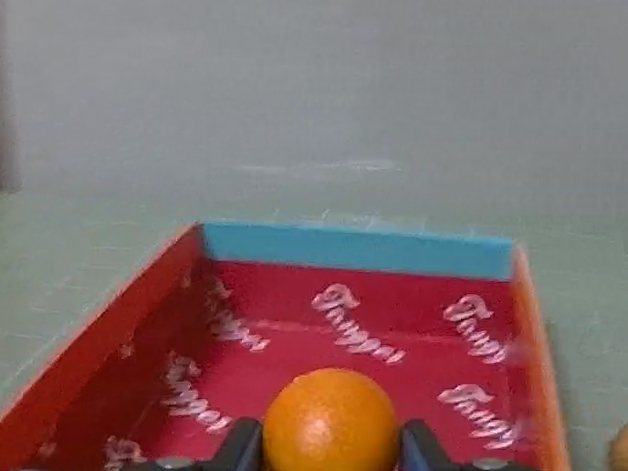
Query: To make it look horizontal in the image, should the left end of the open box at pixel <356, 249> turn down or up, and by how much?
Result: Turn it down by 4°.
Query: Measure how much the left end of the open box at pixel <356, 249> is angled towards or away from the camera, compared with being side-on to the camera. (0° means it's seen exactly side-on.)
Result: Away from the camera by 10°.
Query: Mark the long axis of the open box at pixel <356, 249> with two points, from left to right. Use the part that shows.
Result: <199, 239> and <512, 260>
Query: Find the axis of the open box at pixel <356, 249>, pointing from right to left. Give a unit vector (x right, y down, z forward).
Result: (-0.97, -0.06, 0.22)
